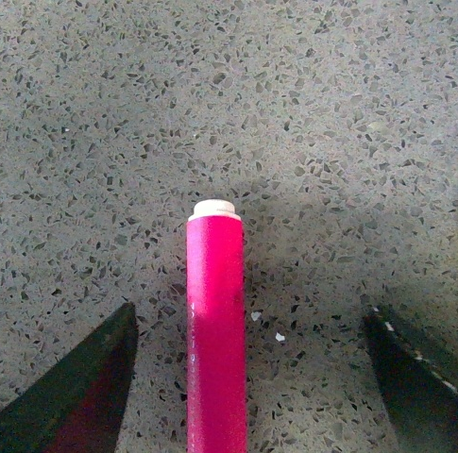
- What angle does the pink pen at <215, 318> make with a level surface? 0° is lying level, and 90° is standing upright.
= 3 degrees.
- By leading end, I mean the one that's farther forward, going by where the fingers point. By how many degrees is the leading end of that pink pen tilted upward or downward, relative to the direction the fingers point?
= 53 degrees up.
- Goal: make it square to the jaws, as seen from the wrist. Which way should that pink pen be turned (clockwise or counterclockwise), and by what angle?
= Turn it 2 degrees CW.
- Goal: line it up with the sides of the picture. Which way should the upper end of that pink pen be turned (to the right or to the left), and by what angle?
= Turn it 1 degree right.
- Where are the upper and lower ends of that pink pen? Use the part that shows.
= <213, 200> and <217, 452>
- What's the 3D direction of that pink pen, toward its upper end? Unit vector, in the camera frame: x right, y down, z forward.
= (-0.02, -0.99, 0.14)
